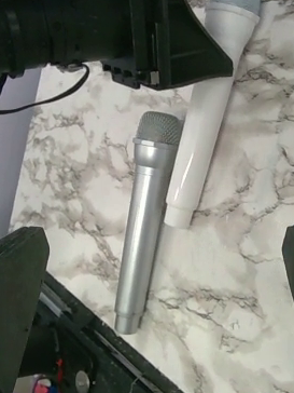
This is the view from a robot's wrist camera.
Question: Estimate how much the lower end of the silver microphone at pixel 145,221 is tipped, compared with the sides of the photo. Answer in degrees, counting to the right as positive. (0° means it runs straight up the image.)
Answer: -9

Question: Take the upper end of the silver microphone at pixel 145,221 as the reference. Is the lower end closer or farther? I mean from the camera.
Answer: farther

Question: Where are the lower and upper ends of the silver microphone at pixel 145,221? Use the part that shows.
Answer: 127,335 and 162,113

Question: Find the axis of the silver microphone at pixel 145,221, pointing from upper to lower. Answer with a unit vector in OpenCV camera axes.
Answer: [-0.15, 0.97, 0.20]

